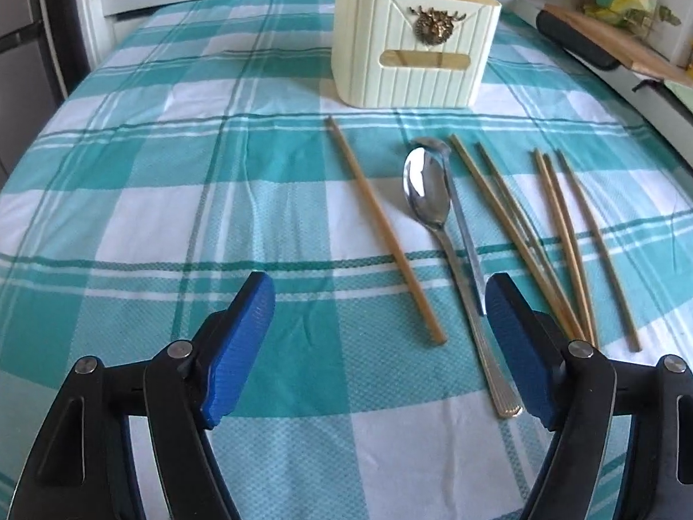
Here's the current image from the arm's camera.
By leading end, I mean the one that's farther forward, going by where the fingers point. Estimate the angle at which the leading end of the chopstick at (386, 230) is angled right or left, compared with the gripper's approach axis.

23 degrees left

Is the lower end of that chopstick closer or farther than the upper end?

closer

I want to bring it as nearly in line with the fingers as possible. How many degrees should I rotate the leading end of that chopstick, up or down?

turn it 28 degrees down

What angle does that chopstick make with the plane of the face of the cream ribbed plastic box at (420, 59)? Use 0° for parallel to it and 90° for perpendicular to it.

81 degrees

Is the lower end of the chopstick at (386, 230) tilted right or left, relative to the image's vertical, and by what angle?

27 degrees right

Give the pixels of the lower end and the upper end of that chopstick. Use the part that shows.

(443, 343) and (329, 116)

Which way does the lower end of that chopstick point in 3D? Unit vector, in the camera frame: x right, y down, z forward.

x=0.30, y=0.78, z=-0.55

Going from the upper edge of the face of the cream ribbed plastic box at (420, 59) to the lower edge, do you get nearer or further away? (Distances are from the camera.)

further away

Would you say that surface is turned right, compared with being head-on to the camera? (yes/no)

yes

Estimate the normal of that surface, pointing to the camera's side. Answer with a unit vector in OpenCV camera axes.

x=0.15, y=0.83, z=-0.54

